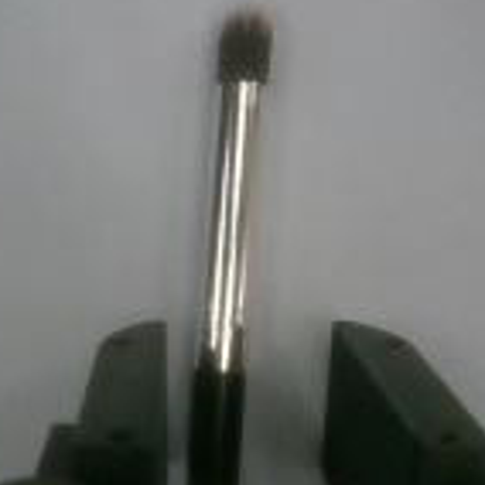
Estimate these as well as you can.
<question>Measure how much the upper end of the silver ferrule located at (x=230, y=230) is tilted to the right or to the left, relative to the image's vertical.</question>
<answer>5 degrees right.</answer>
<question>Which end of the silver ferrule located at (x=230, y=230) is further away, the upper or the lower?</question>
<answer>Upper.</answer>
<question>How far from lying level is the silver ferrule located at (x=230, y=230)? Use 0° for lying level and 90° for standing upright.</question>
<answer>2 degrees.</answer>
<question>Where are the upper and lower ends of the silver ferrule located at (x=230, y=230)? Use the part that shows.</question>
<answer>(x=241, y=82) and (x=218, y=370)</answer>
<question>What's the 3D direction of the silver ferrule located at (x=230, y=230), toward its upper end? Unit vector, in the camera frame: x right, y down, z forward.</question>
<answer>[0.07, -0.99, 0.13]</answer>
